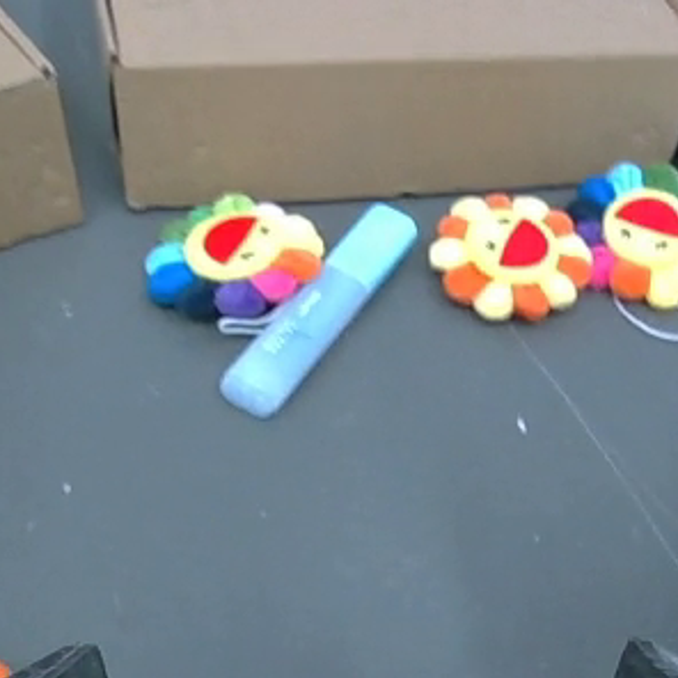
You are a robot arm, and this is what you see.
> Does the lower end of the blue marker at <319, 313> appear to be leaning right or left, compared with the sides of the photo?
left
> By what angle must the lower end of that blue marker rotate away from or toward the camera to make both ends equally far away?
turn it 40° away from the camera
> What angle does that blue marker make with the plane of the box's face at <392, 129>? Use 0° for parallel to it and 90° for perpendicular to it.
47°
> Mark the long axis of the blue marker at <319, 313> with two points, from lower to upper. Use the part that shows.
<239, 410> and <404, 212>
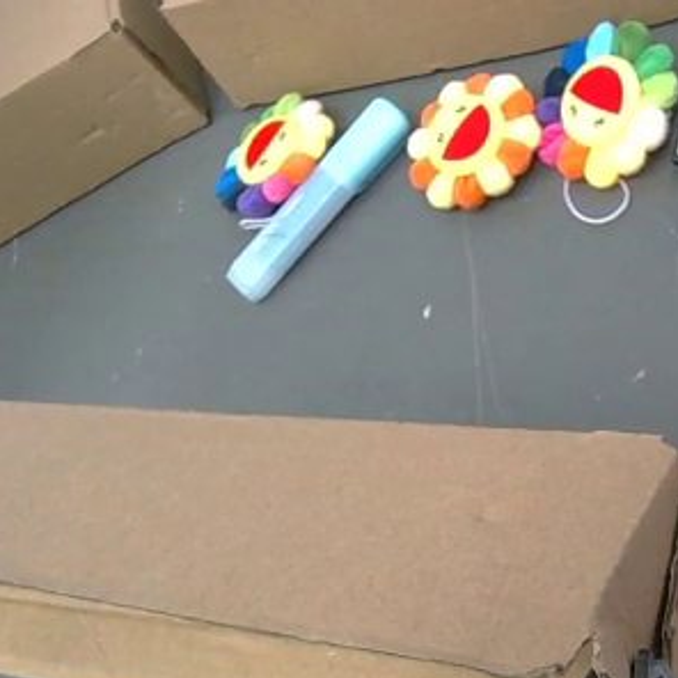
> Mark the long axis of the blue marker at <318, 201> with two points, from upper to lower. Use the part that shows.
<399, 111> and <238, 290>
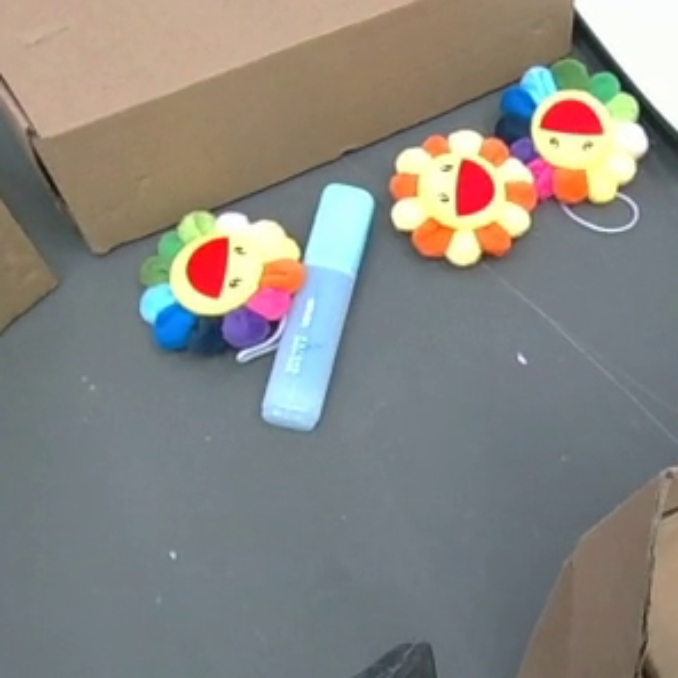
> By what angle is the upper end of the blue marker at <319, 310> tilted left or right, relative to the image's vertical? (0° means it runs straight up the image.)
16° right
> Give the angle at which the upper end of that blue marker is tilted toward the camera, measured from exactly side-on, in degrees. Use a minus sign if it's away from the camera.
-30
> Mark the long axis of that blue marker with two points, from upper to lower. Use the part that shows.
<354, 187> and <286, 429>
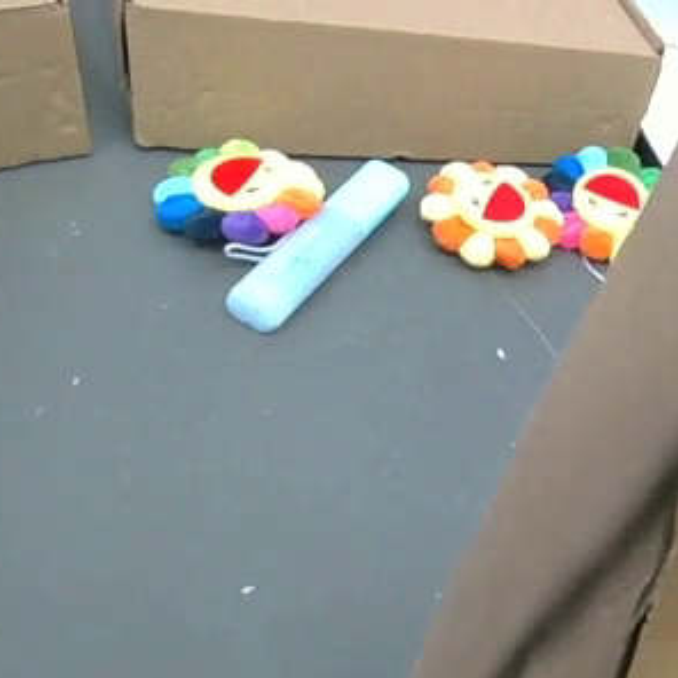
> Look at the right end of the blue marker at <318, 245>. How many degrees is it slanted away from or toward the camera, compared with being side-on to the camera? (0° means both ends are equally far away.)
44° away from the camera
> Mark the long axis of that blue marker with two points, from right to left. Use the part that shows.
<398, 167> and <240, 323>
